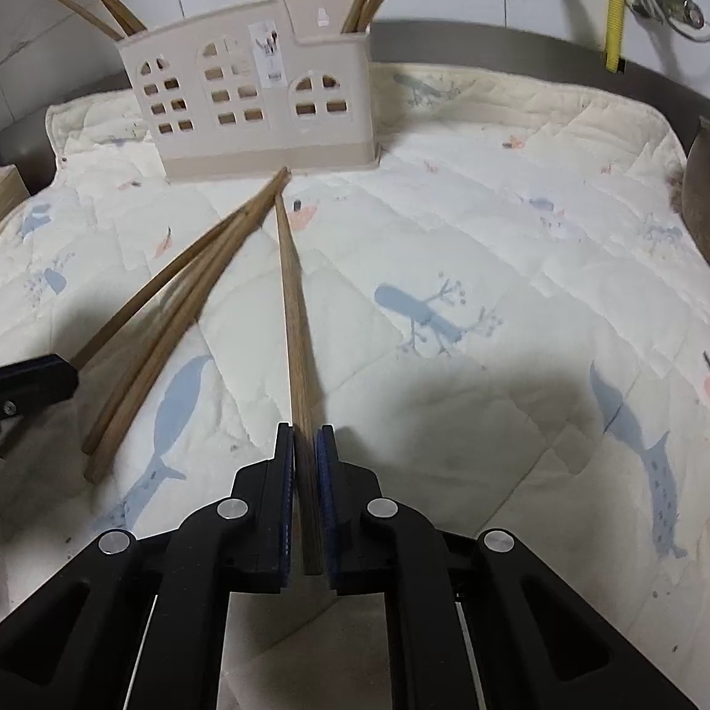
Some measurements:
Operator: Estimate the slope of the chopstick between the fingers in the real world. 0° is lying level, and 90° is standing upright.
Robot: 1°
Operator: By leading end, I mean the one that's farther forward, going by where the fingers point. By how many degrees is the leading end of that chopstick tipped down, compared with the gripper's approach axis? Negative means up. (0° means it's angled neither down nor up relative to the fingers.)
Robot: -34
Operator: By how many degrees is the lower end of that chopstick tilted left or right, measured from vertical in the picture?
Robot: 5° right
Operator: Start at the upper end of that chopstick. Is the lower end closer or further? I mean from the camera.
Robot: closer
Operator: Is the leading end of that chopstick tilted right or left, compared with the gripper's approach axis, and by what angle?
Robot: 5° left
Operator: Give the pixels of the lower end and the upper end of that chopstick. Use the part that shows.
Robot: (316, 574) and (285, 193)
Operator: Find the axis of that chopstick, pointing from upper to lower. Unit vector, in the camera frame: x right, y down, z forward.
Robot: [0.16, 0.77, -0.61]
